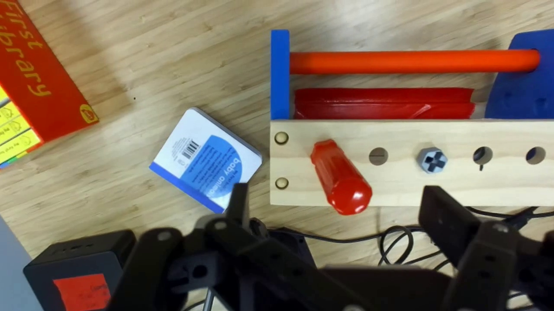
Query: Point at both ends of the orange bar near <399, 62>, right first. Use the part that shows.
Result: <539, 61> and <290, 64>
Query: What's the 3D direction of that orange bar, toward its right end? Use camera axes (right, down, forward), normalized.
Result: x=1.00, y=-0.01, z=0.01
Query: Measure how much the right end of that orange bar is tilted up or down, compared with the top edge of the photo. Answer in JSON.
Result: {"direction": "up", "degrees": 1}
